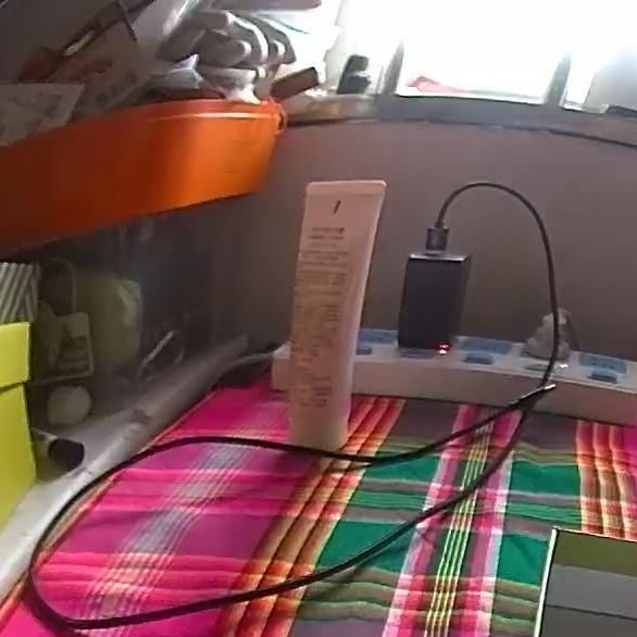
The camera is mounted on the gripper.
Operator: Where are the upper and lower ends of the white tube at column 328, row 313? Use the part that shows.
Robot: column 349, row 180 and column 318, row 449
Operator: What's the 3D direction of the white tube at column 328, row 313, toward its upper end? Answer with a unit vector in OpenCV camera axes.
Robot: x=0.03, y=-0.99, z=-0.14
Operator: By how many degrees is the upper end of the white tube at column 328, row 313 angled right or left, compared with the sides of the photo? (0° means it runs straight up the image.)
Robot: Right by 6 degrees.
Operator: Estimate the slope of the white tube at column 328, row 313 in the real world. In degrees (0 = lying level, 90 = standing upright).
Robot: 84 degrees.
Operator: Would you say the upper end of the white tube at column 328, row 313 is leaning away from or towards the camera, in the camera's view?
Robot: Towards.
